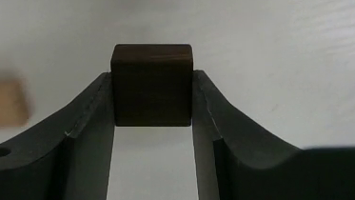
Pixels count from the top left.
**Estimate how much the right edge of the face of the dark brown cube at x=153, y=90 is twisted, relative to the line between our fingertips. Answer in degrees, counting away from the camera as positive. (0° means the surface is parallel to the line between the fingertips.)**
2

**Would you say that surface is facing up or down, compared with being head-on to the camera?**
Down

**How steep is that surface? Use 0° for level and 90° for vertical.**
8°

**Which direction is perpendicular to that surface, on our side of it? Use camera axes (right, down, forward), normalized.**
x=0.05, y=0.48, z=-0.87

